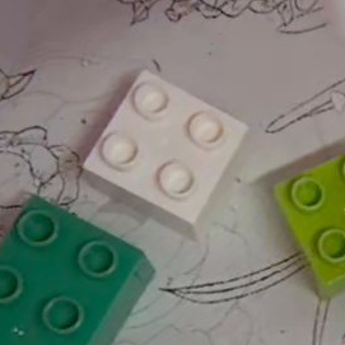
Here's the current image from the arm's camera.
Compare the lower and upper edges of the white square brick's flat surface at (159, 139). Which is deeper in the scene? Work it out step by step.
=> Normal (right, down, forward): (-0.13, -0.33, -0.94)
Result: upper
